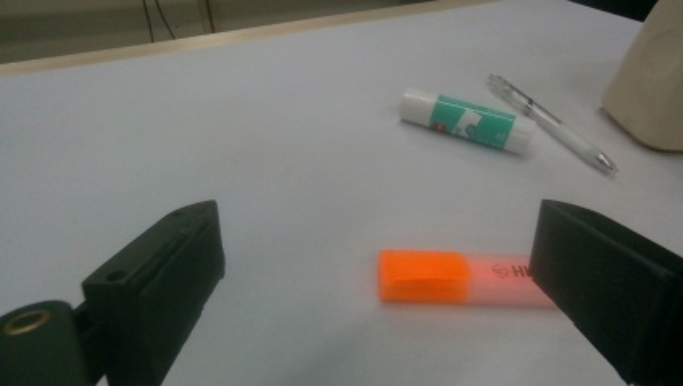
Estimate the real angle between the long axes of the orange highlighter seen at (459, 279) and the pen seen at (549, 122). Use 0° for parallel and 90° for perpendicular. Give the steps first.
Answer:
Ends: right (554, 286); left (378, 273)
Axis, left to right (right, down, forward): (1.00, 0.07, 0.00)
Other ends: right (616, 172); left (488, 77)
Other axis, left to right: (0.30, 0.66, -0.68)
Result: 70°
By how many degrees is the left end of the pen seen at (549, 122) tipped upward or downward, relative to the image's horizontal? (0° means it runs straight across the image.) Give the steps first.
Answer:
Ends: left (488, 77); right (616, 172)
Result: up by 37°
